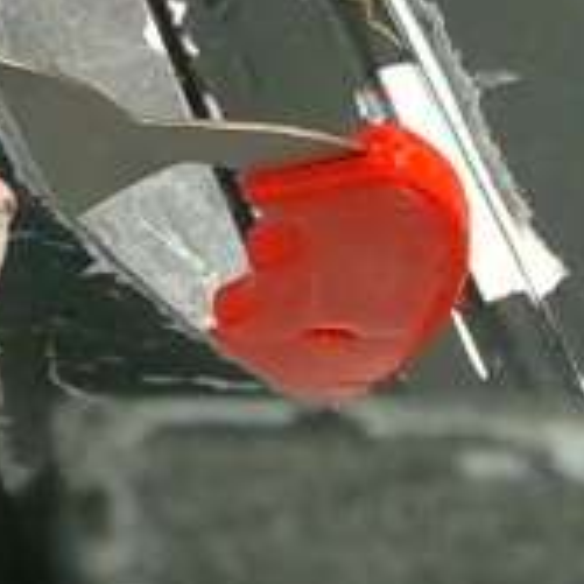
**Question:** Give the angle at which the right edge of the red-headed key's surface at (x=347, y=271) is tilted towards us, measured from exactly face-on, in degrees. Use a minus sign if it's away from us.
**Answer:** -5

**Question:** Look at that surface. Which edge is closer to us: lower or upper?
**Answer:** Upper

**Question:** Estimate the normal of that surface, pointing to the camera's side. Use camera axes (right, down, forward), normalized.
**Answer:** (0.03, 0.64, -0.77)

